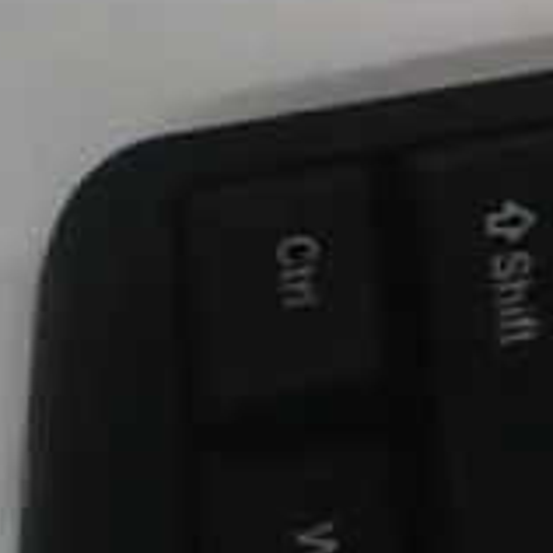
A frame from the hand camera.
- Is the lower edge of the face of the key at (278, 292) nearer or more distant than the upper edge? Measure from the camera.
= nearer
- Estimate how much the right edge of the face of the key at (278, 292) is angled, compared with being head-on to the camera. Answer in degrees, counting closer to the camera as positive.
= 25
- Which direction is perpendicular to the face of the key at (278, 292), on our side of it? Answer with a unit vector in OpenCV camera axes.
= (-0.41, -0.25, -0.88)
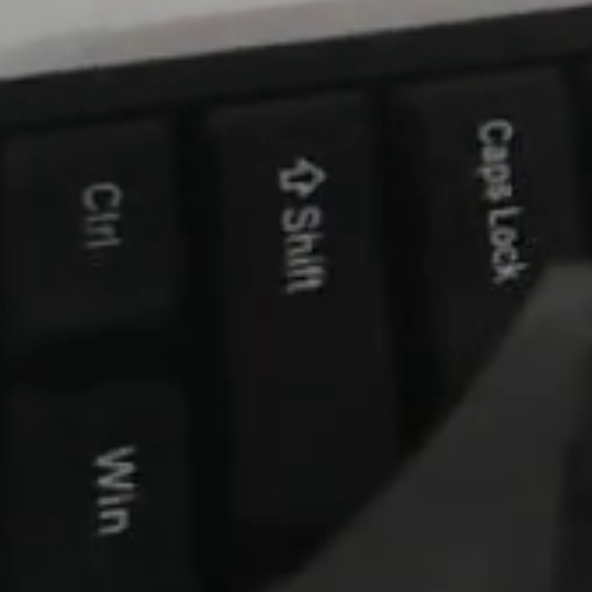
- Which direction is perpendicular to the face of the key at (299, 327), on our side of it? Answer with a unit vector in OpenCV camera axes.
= (-0.19, -0.12, -0.98)
